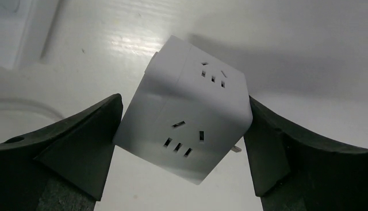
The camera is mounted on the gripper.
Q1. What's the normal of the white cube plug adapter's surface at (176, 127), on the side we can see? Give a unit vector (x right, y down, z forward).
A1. x=-0.10, y=0.53, z=-0.84

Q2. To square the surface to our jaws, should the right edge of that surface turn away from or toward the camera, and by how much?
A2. turn it 4° away from the camera

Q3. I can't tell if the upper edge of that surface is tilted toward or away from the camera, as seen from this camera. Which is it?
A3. toward

